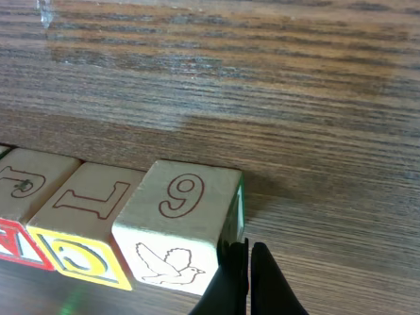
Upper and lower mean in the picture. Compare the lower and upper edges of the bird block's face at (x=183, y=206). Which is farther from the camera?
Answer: upper
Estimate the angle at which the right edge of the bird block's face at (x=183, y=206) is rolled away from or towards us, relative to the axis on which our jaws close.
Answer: 0°
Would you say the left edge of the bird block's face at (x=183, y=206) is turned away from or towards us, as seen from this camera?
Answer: away
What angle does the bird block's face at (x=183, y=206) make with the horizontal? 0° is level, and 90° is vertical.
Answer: 90°
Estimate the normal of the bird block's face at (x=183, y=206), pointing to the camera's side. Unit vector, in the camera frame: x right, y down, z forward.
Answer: (-0.08, -0.76, -0.65)
